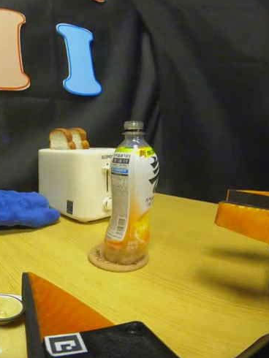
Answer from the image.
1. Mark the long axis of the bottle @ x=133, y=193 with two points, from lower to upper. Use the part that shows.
x=123, y=264 and x=132, y=121
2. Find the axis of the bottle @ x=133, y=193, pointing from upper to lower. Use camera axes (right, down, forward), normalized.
[-0.03, 1.00, 0.06]
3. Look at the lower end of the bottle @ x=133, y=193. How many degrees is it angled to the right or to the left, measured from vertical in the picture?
to the left by 4 degrees
